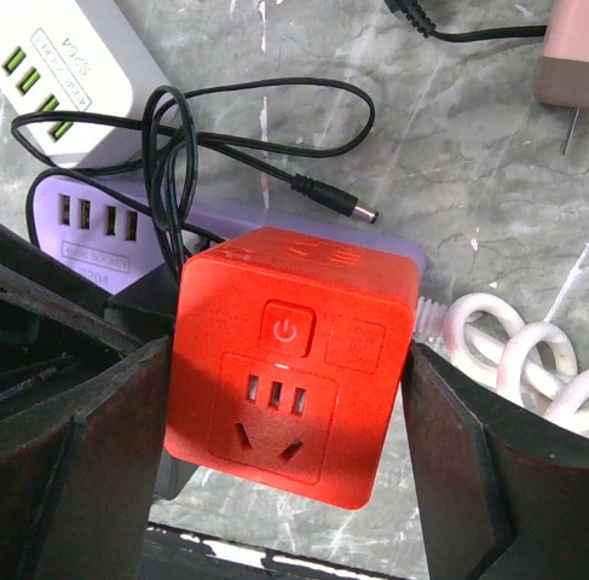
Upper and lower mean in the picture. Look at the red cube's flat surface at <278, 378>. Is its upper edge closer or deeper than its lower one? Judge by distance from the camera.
closer

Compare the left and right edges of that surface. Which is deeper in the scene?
the left edge

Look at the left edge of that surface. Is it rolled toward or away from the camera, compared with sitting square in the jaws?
away from the camera

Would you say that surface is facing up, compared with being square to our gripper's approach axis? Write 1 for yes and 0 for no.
1

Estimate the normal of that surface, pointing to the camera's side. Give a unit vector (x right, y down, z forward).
x=-0.23, y=0.21, z=-0.95

